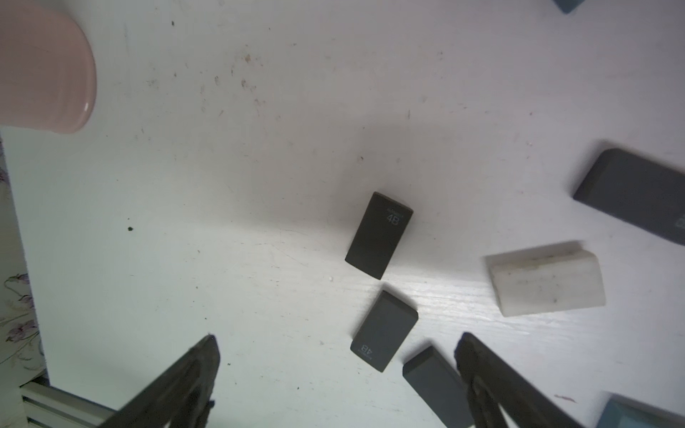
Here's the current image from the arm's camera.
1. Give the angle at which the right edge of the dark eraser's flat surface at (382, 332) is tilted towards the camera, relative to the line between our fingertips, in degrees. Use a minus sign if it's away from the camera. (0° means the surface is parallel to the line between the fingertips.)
17
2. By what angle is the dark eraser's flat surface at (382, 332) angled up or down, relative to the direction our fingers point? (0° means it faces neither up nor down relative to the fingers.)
Up by 19°
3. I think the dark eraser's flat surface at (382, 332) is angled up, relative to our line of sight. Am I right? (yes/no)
No
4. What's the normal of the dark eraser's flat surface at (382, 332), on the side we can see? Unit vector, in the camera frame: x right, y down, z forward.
(-0.27, 0.15, -0.95)
